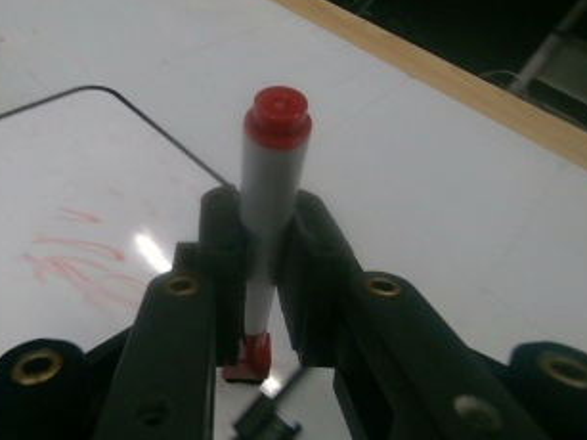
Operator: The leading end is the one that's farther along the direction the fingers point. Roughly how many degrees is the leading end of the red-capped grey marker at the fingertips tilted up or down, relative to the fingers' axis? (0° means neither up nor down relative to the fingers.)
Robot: 66° down
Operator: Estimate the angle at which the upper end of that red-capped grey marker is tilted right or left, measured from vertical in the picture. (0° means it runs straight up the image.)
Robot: 5° right
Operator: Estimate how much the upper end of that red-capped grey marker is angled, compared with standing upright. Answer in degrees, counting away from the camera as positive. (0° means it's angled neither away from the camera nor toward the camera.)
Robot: 4
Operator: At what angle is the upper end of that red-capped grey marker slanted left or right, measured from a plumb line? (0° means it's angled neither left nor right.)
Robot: 10° left
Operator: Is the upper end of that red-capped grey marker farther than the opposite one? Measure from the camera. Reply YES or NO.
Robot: NO
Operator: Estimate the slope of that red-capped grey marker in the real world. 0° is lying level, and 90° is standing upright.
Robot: 79°
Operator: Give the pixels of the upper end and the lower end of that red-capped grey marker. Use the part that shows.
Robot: [279, 86] and [251, 384]
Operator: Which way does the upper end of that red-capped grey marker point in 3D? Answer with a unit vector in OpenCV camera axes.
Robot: (0.11, -0.74, -0.66)
